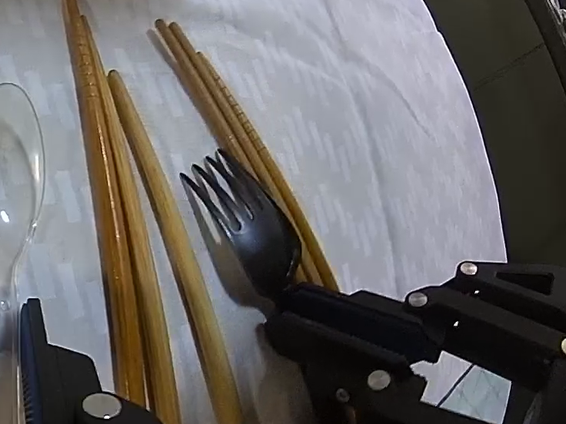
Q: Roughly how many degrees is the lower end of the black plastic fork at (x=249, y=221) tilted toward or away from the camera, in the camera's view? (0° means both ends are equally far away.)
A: 3 degrees toward
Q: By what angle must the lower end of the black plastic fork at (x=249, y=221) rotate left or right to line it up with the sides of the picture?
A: Turn it 33 degrees left
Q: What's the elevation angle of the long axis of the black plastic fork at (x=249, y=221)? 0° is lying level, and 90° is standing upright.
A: 14 degrees
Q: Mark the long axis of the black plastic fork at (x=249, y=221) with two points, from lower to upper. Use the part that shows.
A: (x=290, y=289) and (x=205, y=155)
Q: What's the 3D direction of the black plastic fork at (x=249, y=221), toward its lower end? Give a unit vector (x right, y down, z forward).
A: x=0.57, y=0.82, z=-0.03
